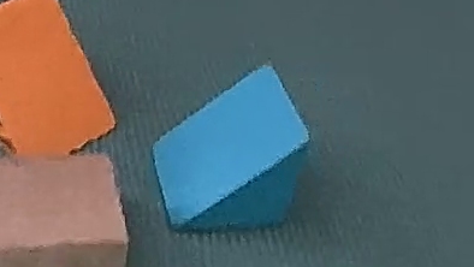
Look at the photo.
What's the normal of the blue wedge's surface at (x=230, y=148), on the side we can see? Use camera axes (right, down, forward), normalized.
(-0.53, -0.51, -0.67)
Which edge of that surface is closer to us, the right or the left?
The right edge.
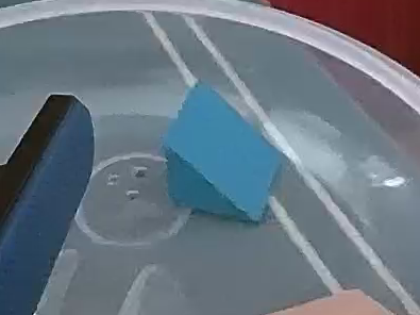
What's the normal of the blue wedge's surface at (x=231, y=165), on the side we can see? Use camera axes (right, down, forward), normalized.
(0.58, -0.18, -0.79)
